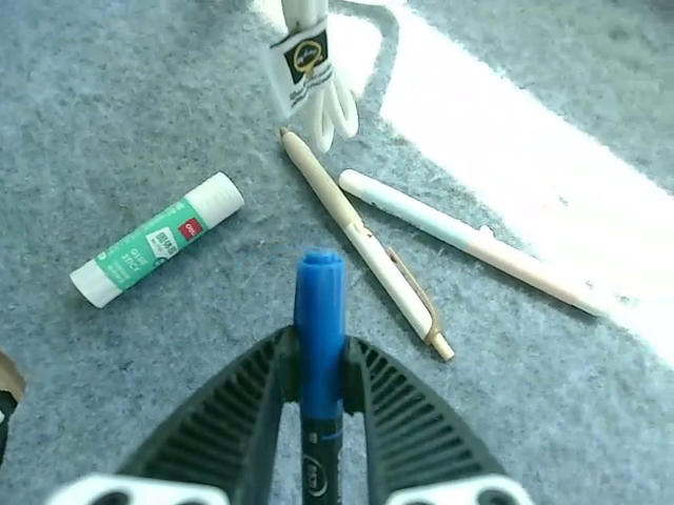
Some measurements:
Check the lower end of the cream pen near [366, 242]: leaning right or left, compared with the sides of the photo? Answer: Right
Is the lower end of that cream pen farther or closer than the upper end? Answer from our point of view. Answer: Closer
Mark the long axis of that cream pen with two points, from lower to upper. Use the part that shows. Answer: [452, 356] and [281, 129]
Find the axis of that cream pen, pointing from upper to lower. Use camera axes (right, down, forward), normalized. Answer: x=0.56, y=0.77, z=-0.30
